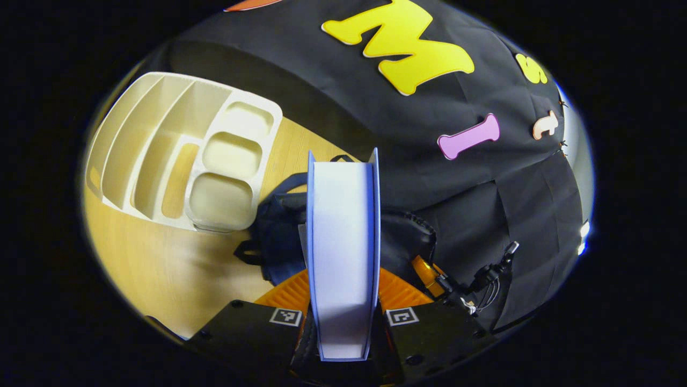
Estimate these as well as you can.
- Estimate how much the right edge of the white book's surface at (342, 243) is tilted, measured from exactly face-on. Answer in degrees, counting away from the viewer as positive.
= 3
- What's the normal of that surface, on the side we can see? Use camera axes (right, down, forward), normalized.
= x=0.06, y=-0.13, z=-0.99
